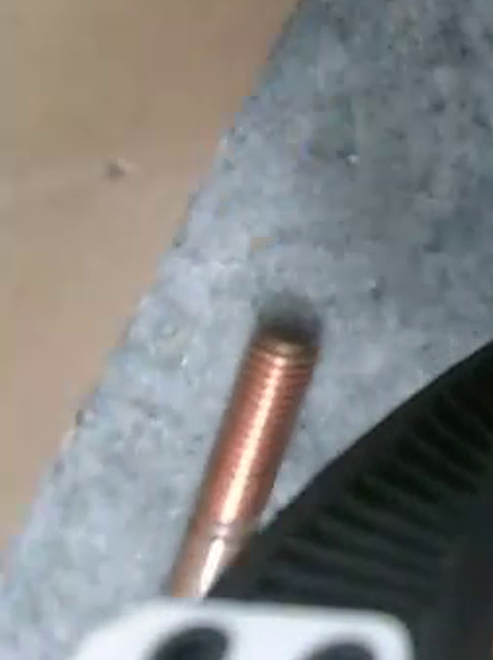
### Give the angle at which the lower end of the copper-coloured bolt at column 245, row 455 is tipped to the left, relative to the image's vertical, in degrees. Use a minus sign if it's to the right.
18

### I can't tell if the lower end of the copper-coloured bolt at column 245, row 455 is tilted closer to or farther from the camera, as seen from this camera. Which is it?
Farther

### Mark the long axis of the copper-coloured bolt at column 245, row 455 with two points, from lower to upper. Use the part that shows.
column 198, row 600 and column 289, row 324

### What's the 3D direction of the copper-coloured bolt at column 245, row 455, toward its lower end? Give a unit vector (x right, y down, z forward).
(-0.25, 0.90, 0.35)

